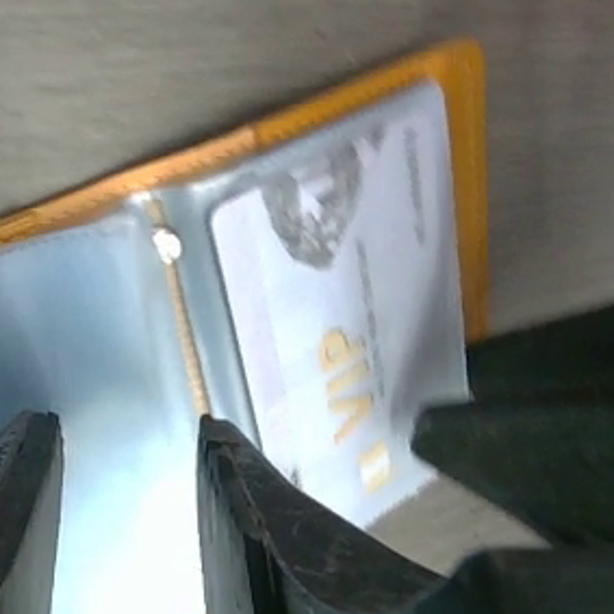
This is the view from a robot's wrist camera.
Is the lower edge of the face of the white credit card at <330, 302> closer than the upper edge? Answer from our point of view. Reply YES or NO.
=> NO
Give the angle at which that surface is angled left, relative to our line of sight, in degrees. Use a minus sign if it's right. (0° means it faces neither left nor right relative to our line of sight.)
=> -43
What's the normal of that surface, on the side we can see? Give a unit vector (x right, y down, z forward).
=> [0.64, 0.22, -0.74]
